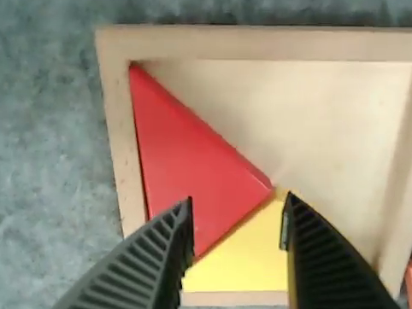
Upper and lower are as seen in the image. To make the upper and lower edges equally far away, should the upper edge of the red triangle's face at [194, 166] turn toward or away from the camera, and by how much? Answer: turn it away from the camera by 27°
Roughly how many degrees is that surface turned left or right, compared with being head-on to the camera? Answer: left by 6°
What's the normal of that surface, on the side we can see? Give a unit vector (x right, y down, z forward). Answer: (-0.07, 0.42, -0.91)
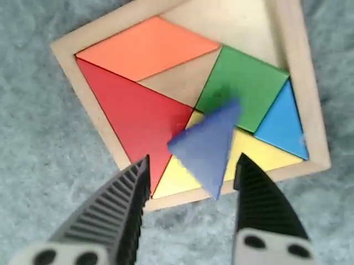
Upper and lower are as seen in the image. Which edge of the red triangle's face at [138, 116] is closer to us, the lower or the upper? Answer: upper
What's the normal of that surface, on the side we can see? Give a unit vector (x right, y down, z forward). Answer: (-0.13, 0.43, -0.89)
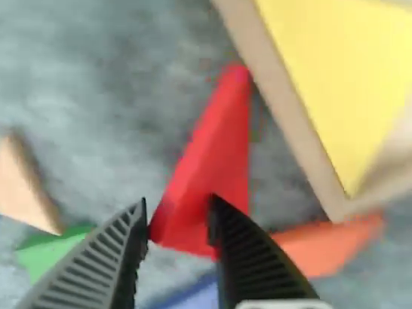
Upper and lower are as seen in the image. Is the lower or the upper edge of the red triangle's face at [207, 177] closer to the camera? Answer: upper
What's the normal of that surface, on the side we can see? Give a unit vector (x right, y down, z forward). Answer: (0.73, 0.33, -0.59)
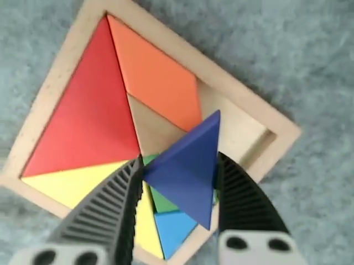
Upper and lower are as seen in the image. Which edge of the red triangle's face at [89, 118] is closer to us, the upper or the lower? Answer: upper
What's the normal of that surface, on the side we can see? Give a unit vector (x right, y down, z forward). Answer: (-0.01, 0.30, -0.95)
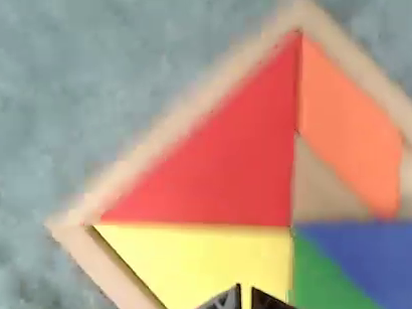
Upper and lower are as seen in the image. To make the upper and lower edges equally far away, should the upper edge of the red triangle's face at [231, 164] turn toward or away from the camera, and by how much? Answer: turn it toward the camera by 11°
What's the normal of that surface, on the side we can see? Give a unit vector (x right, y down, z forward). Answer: (-0.25, -0.20, -0.95)
